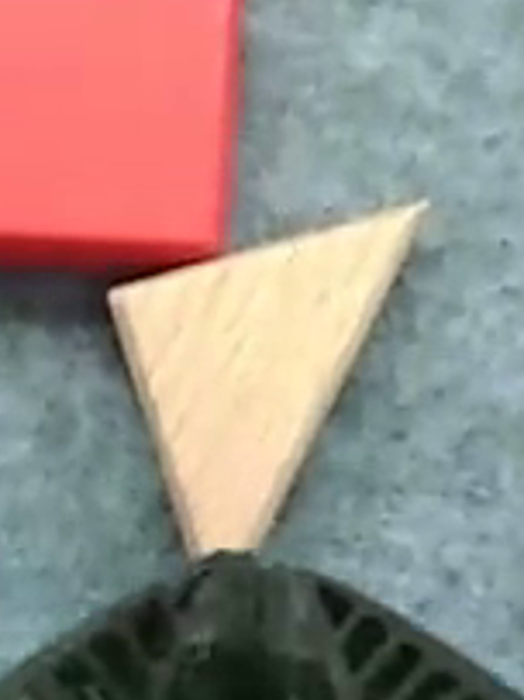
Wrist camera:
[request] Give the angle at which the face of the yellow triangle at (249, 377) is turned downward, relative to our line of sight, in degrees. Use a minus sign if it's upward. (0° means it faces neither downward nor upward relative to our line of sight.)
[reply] -10
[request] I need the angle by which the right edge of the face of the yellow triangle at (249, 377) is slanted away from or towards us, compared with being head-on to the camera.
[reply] away from us by 1°
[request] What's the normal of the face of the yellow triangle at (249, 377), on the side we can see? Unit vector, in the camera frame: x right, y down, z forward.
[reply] x=0.03, y=-0.19, z=-0.98
